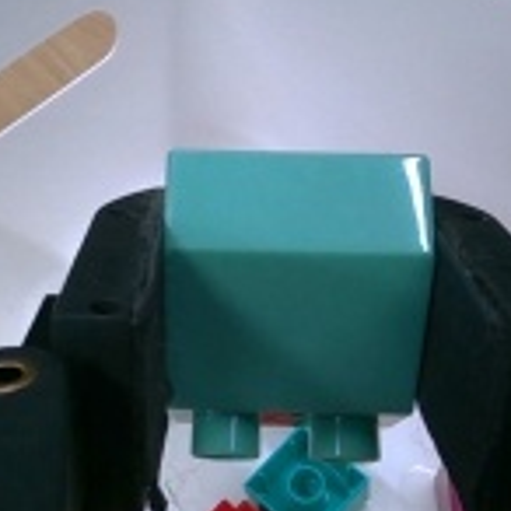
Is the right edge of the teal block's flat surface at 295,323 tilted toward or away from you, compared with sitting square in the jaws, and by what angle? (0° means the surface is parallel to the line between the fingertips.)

Toward me by 4°

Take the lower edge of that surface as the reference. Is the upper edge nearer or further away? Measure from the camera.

Nearer

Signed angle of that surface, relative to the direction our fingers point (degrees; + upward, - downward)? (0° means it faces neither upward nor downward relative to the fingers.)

-2

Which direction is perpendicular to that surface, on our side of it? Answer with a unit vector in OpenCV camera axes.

[-0.03, 0.36, -0.93]

